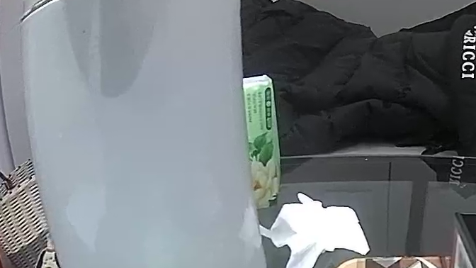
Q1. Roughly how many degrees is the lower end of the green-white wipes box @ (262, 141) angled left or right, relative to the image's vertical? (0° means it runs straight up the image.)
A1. Right by 4°.

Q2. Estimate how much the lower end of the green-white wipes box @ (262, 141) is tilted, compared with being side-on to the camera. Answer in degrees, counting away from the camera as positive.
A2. 16

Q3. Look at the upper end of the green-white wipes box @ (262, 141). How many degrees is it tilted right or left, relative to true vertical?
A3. 0°.

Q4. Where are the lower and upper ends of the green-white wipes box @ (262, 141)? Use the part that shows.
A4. (269, 207) and (258, 75)

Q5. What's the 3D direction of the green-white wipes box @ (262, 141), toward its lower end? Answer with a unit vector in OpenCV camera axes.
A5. x=0.13, y=0.96, z=0.25

